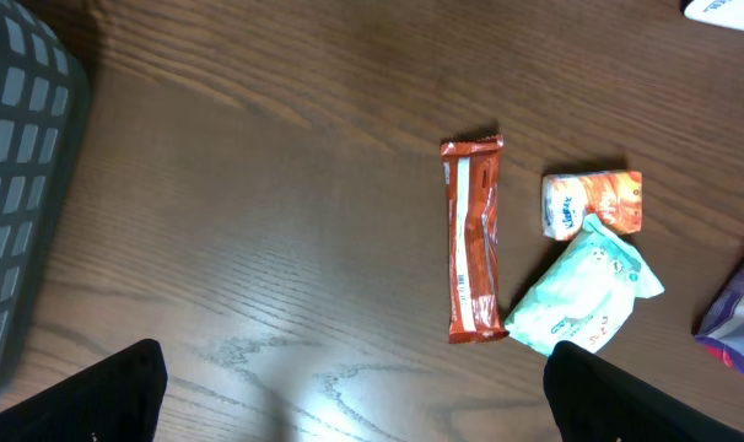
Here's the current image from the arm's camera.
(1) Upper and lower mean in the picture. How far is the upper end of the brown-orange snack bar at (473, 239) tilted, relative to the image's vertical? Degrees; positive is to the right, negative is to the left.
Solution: 0
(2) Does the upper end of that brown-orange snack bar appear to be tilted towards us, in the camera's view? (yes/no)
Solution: yes
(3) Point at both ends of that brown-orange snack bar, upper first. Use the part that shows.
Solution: (472, 137) and (473, 344)
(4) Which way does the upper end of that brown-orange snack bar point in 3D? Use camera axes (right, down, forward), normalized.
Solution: [-0.04, -0.99, -0.14]
